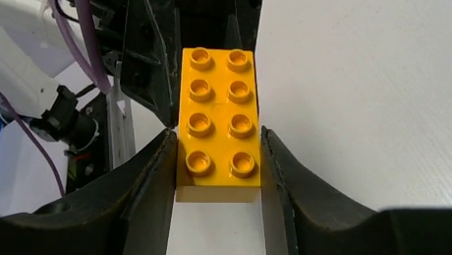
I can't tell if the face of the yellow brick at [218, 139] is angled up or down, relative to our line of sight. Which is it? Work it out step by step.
Normal (right, down, forward): x=0.09, y=-0.46, z=-0.88
Result: Up
